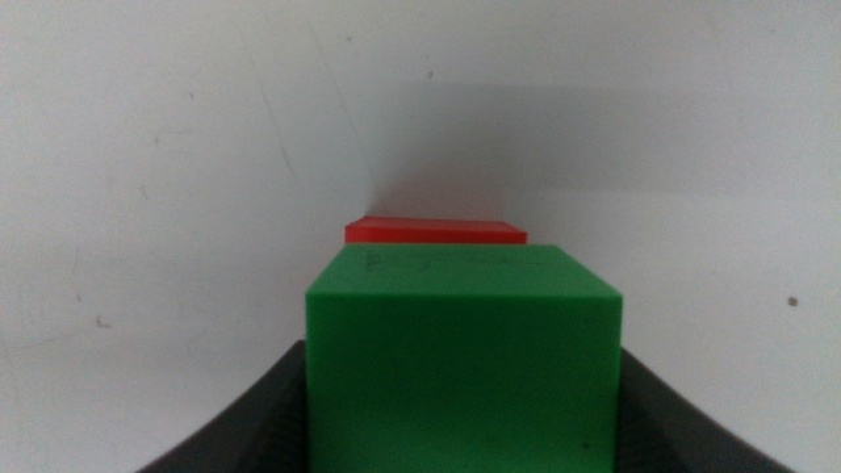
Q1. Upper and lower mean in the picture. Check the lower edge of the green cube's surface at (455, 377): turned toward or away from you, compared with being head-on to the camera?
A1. Away.

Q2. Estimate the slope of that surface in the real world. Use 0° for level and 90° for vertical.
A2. 3°.

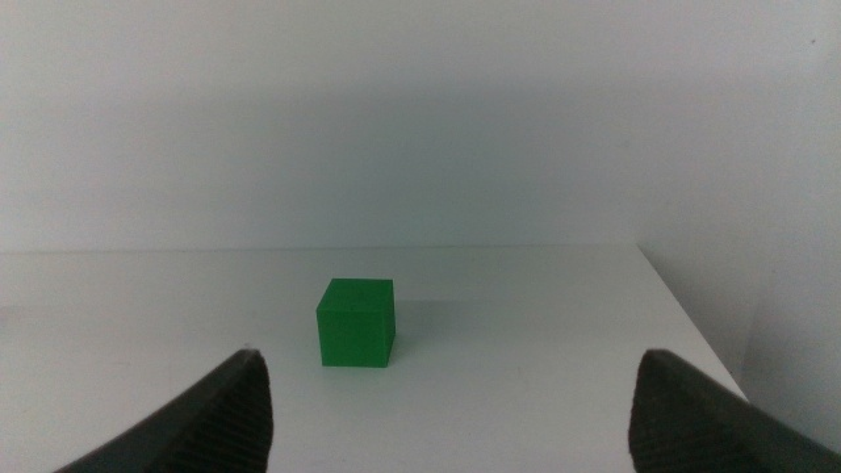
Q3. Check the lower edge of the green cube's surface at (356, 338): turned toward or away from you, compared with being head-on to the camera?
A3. Away.

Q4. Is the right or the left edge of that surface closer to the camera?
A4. Right.

